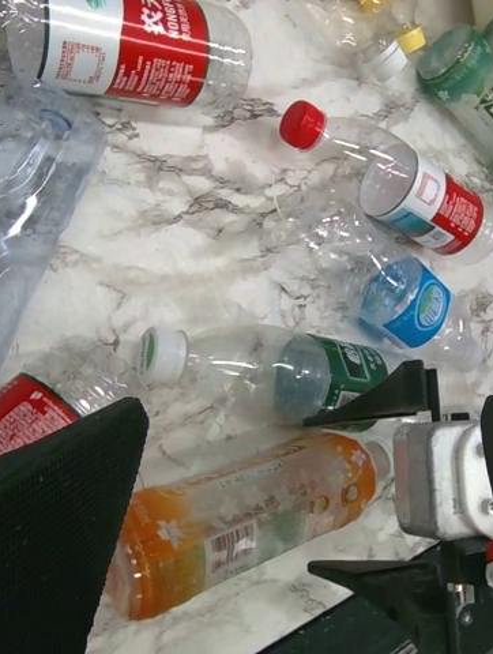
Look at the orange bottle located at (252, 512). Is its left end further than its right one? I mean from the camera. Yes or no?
No.
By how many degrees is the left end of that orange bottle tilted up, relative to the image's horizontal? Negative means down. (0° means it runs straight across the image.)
-24
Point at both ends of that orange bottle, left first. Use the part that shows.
(103, 580) and (386, 451)
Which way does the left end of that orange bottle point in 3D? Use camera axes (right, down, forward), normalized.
[-0.81, 0.16, -0.57]
